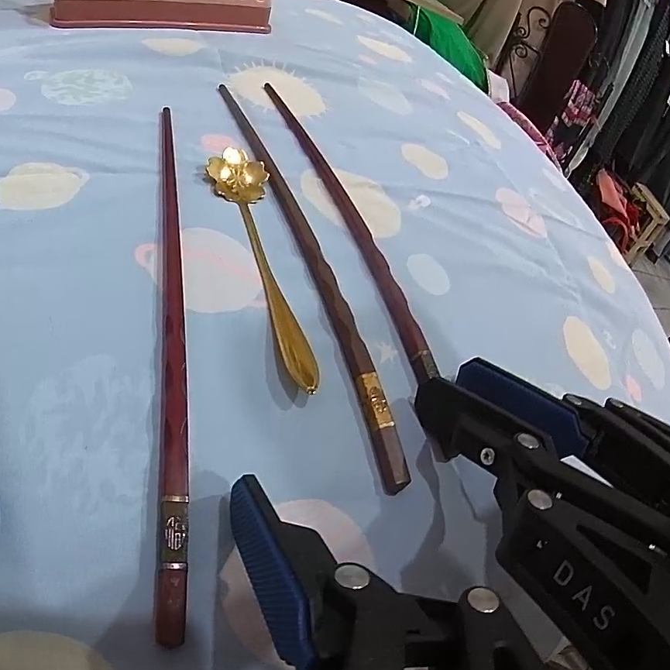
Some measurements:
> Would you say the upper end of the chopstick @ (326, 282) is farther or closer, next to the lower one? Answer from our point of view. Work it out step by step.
Ends: upper (220, 85); lower (400, 492)
Axis, lower to upper (right, down, forward): x=-0.33, y=-0.82, z=0.46
Result: Farther.
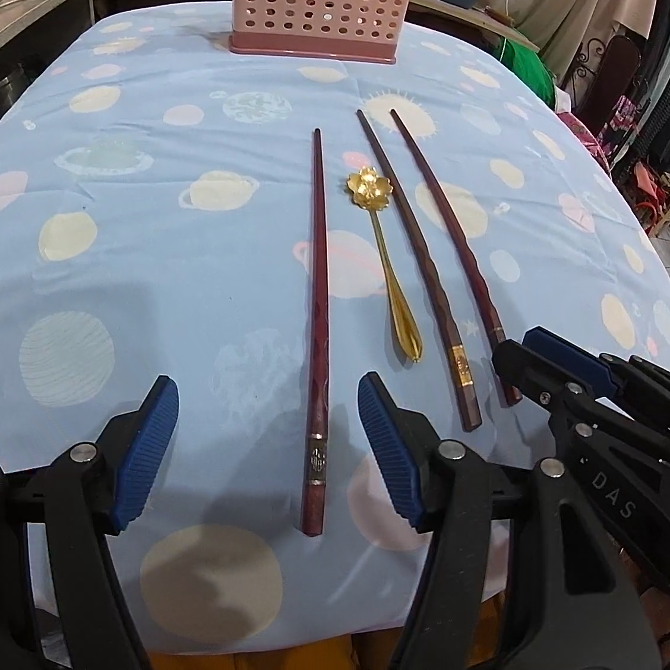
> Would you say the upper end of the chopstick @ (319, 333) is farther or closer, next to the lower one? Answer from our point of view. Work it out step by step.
Ends: upper (316, 128); lower (310, 537)
Axis, lower to upper (right, down, forward): x=-0.01, y=-0.90, z=0.44
Result: Farther.
